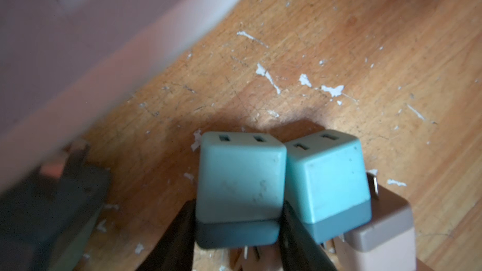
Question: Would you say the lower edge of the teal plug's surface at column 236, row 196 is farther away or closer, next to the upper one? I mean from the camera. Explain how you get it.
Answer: Normal (right, down, forward): x=0.21, y=0.19, z=-0.96
Result: farther away

